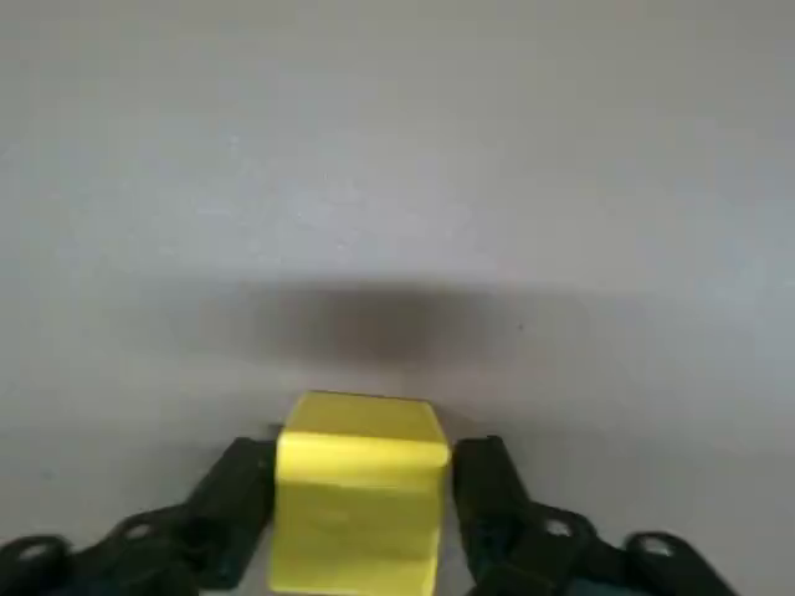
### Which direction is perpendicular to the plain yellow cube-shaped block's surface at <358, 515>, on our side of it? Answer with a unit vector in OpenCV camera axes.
x=0.03, y=0.06, z=-1.00

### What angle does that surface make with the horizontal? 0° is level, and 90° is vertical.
2 degrees

